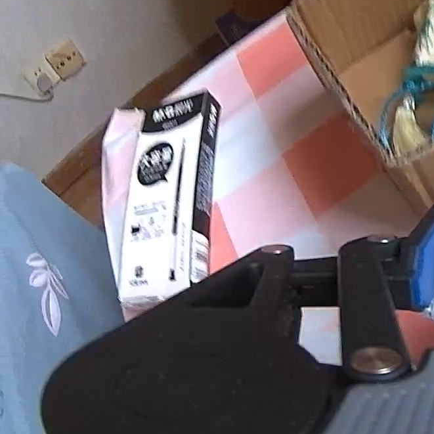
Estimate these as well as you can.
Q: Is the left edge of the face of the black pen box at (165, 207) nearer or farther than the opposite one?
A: farther
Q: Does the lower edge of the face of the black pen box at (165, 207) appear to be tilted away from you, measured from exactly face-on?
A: no
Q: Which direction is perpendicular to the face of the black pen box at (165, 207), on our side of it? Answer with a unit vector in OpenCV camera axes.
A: x=-0.55, y=-0.40, z=-0.73
